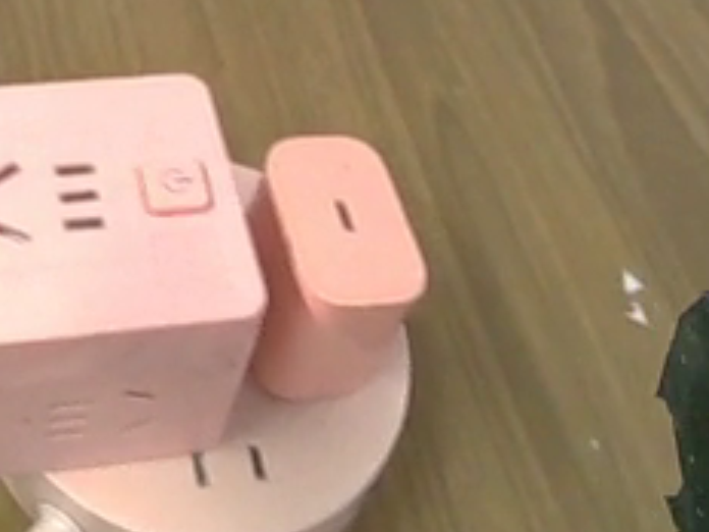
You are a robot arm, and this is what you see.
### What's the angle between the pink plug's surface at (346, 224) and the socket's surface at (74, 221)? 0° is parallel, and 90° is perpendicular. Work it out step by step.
Normal (right, down, forward): (0.25, -0.53, -0.81)
Other normal: (0.24, -0.53, -0.82)
Result: 1°

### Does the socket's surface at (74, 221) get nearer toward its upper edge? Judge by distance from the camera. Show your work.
Normal (right, down, forward): (0.24, -0.53, -0.82)
Result: No

